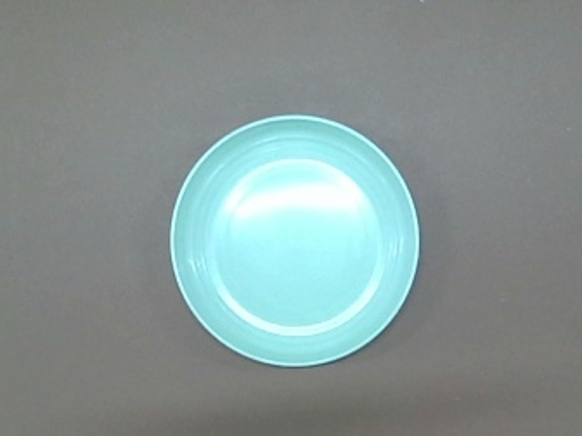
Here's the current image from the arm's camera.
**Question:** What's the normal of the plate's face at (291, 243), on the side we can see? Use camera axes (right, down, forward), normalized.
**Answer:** [-0.02, -0.04, -1.00]

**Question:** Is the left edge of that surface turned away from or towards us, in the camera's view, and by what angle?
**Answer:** 1 degree away from us

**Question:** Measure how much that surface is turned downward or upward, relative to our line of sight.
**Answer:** 0 degrees

